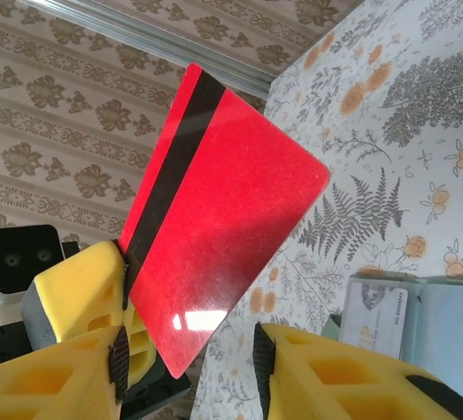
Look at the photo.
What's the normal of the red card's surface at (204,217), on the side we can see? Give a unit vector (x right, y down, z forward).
[-0.66, 0.08, -0.75]
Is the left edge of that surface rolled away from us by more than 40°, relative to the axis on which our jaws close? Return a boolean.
True
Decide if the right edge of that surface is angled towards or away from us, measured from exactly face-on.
Towards us.
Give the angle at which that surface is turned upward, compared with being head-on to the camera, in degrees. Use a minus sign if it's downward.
-8
